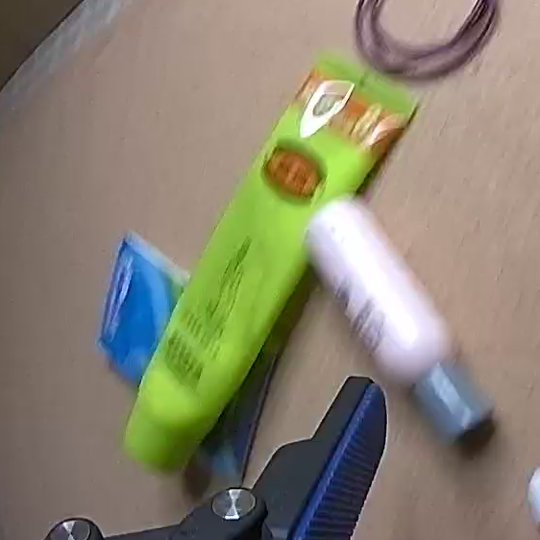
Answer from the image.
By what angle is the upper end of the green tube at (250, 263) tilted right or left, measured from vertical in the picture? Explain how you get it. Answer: Ends: upper (371, 68); lower (150, 468)
Result: 29° right
